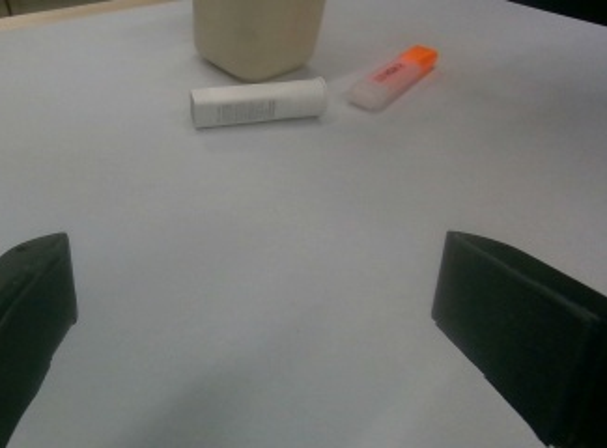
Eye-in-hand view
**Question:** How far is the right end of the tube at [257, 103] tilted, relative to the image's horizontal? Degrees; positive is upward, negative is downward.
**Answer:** 7

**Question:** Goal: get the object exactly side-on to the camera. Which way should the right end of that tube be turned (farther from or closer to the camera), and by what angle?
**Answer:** Turn it 16° closer to the camera

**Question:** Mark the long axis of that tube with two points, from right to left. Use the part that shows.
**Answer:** [326, 95] and [190, 112]

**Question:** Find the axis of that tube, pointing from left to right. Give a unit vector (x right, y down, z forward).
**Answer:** [0.93, -0.16, 0.33]

